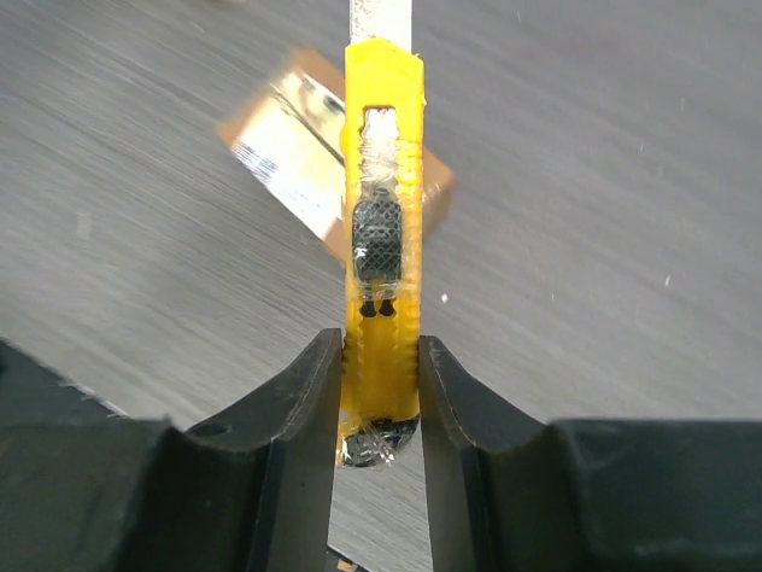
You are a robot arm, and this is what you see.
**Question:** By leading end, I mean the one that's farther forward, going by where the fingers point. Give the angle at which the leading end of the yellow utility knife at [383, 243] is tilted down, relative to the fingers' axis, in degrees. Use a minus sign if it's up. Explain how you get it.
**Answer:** Ends: upper [385, 0]; lower [380, 466]
Axis, lower to upper (right, down, forward): x=0.01, y=-0.99, z=-0.12
Fingers: x=0.01, y=-0.76, z=0.65
Result: -47

